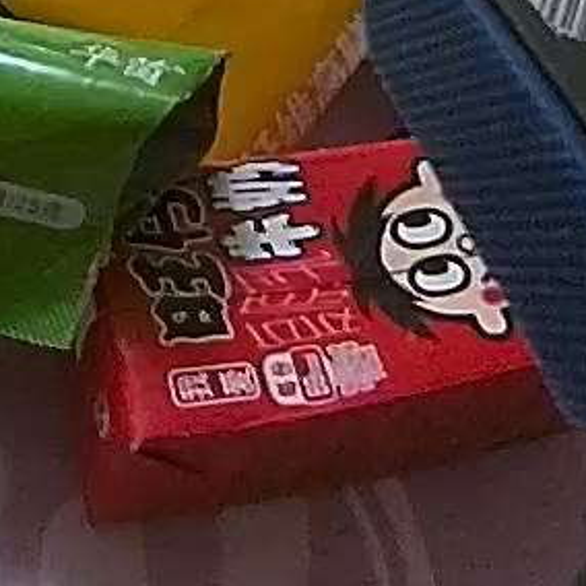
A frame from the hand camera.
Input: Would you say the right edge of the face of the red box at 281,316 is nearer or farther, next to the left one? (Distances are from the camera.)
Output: Farther
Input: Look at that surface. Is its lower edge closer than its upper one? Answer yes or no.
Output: Yes
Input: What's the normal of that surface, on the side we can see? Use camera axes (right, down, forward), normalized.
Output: (0.21, -0.55, -0.80)
